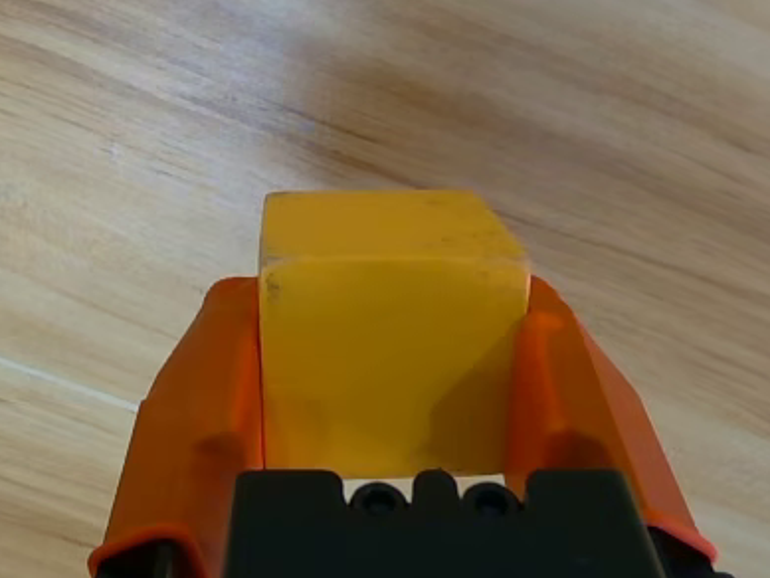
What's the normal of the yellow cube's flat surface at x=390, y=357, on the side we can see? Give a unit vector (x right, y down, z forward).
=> [0.10, 0.41, -0.90]
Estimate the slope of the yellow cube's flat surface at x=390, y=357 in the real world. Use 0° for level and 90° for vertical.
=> 5 deg.
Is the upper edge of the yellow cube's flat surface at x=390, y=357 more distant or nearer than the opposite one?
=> Nearer.
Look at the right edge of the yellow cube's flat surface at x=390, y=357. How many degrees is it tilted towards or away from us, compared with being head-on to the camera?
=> 7 deg away.
